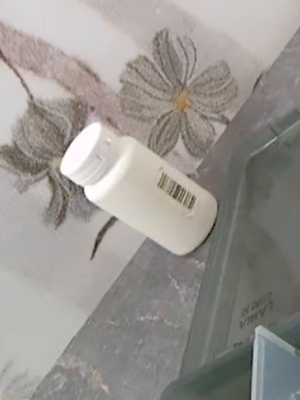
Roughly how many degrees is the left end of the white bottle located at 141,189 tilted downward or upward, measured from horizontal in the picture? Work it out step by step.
Ends: left 71,142; right 208,234
Result: 34° upward.
